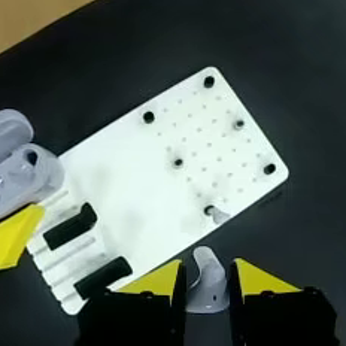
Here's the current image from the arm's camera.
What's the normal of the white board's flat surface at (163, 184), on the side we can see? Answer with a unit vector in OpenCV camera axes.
(-0.01, -0.15, -0.99)
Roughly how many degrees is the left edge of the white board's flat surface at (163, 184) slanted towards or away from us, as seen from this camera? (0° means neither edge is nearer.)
Away from us by 3°.
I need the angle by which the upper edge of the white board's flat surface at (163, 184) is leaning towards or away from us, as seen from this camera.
Away from us by 7°.
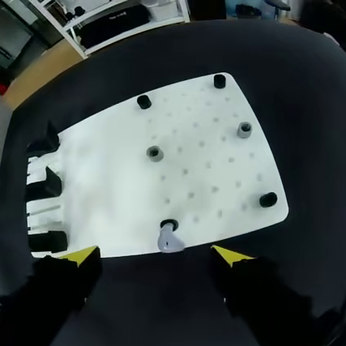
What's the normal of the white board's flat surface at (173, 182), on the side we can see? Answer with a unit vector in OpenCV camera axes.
(-0.19, -0.26, -0.95)
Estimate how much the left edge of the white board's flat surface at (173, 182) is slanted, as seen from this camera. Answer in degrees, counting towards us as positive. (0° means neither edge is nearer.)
-11
